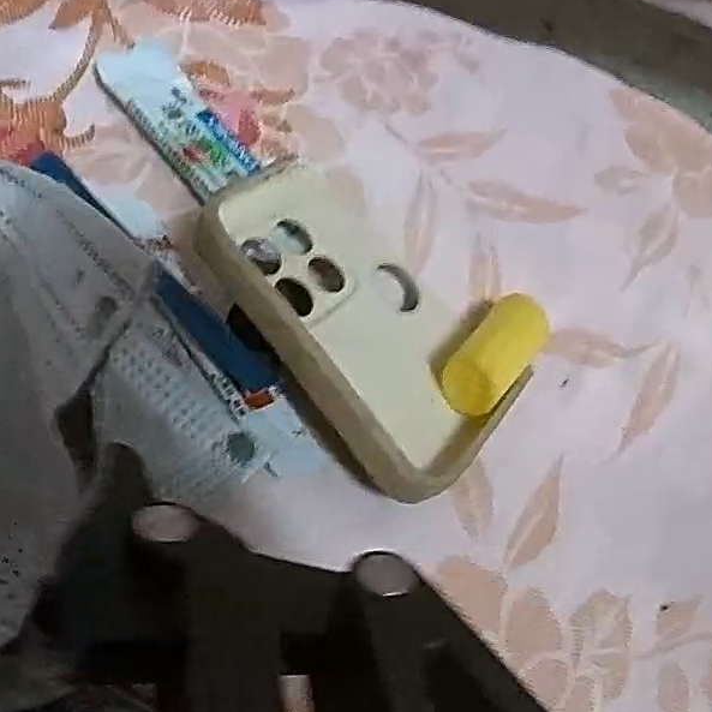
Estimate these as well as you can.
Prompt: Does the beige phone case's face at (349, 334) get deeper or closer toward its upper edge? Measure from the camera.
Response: deeper

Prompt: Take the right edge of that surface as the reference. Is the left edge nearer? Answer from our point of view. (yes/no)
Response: yes

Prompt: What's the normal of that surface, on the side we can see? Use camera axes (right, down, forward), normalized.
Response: x=0.58, y=-0.55, z=-0.59

